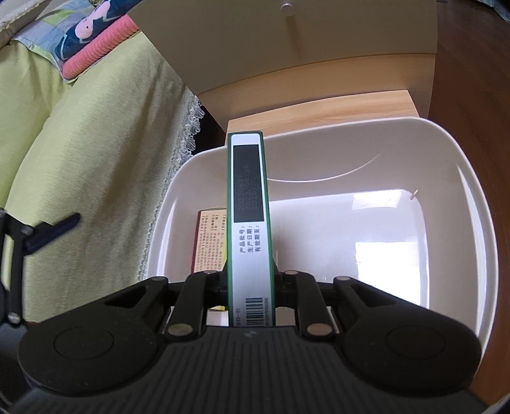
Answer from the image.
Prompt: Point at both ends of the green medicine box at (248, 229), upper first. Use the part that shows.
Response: (247, 131) and (249, 327)

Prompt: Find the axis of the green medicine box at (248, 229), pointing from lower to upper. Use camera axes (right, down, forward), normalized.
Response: (-0.02, -0.93, 0.36)

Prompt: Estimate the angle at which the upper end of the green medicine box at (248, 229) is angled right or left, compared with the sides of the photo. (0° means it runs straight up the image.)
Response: left by 1°

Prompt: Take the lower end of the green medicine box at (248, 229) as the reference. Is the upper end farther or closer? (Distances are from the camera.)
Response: farther

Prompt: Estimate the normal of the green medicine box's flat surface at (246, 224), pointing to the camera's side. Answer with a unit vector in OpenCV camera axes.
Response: (0.05, -0.36, -0.93)

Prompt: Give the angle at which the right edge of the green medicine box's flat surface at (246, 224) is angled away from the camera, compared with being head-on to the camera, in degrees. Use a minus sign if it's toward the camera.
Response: 1

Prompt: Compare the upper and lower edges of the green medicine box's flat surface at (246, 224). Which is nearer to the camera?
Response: the lower edge

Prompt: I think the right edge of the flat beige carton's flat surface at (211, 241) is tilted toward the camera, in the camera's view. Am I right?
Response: yes

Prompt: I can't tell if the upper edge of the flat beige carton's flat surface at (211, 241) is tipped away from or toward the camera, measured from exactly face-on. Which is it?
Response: away from the camera

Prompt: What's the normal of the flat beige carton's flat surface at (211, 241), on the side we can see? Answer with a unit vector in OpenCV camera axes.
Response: (-0.38, -0.34, -0.86)

